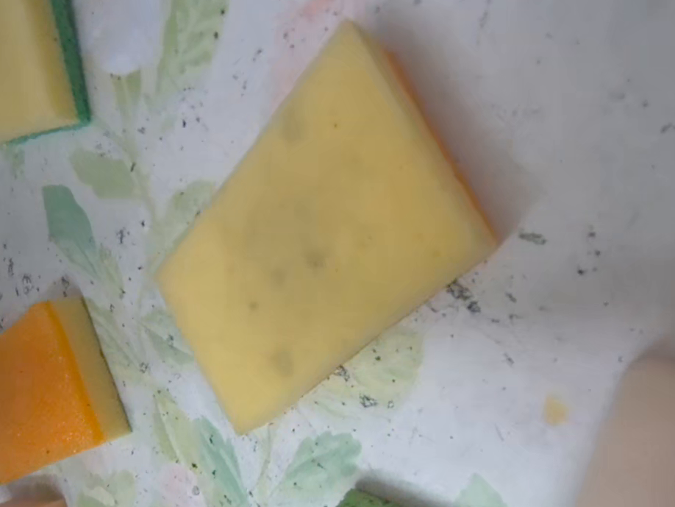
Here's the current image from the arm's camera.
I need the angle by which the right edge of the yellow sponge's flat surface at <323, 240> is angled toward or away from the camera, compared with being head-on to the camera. 36° toward the camera
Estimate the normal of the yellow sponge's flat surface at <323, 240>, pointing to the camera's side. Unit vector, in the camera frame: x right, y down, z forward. x=-0.57, y=0.04, z=-0.82
